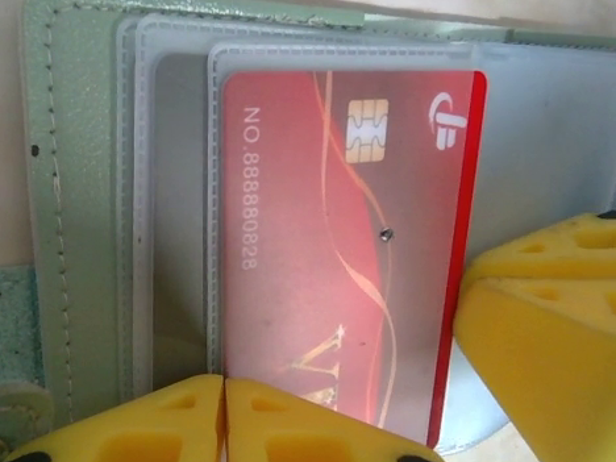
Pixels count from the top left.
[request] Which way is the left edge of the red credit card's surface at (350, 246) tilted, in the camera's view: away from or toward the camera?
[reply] toward the camera
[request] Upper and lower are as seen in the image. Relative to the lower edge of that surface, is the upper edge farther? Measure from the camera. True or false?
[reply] false
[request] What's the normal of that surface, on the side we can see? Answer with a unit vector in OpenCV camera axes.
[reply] [0.57, 0.26, -0.78]
